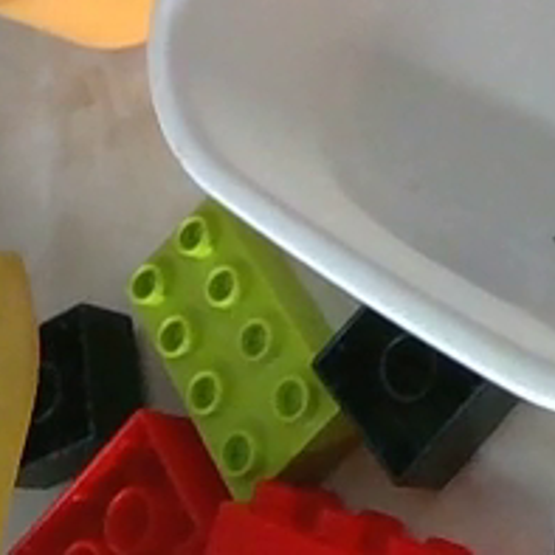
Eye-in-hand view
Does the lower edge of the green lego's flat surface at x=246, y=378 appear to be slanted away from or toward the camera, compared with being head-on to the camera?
Toward the camera
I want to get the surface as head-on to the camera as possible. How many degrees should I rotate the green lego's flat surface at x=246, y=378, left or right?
Turn it right by 33 deg
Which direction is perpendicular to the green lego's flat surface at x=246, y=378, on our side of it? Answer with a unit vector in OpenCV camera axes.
x=-0.53, y=-0.21, z=-0.82
